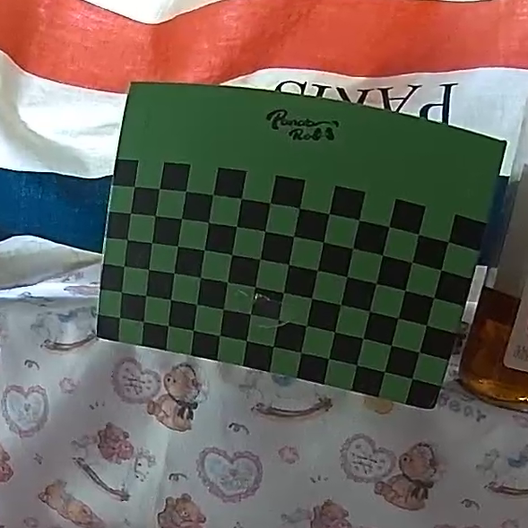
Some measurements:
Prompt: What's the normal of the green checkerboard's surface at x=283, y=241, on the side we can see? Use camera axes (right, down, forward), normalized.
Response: [-0.21, 0.11, -0.97]

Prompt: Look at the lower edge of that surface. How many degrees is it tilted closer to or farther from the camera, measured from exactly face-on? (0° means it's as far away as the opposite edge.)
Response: Farther by 4 degrees

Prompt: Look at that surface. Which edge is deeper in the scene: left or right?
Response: Left

